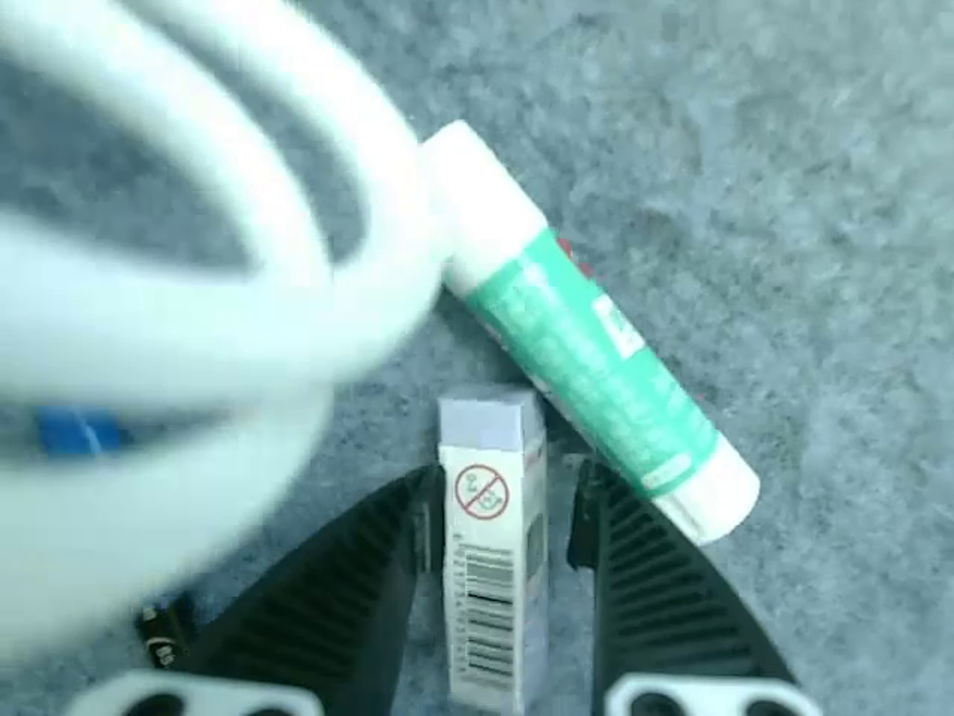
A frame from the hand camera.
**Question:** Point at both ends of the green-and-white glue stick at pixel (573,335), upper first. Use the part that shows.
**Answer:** (422,145) and (729,531)

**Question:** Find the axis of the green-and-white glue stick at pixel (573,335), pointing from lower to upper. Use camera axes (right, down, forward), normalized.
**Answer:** (-0.63, -0.75, -0.18)

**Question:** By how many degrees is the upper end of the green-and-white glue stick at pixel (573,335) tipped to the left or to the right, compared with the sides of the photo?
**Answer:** 38 degrees left

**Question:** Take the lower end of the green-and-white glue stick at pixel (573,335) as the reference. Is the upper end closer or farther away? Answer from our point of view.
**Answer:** Closer

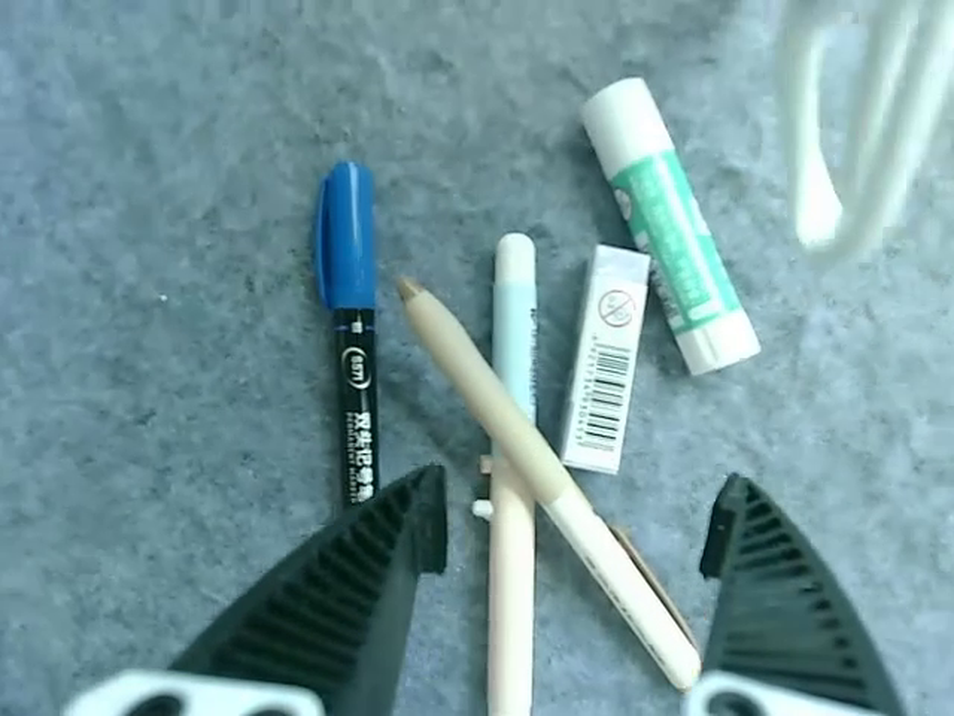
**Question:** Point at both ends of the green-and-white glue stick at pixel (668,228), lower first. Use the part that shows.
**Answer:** (730,364) and (604,88)

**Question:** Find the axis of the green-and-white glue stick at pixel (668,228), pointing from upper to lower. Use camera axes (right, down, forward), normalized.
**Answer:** (0.39, 0.92, -0.07)

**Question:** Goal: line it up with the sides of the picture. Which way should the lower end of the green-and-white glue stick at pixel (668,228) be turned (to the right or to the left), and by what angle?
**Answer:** Turn it 24 degrees left

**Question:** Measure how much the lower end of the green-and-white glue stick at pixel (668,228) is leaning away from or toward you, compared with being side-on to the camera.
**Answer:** 8 degrees toward

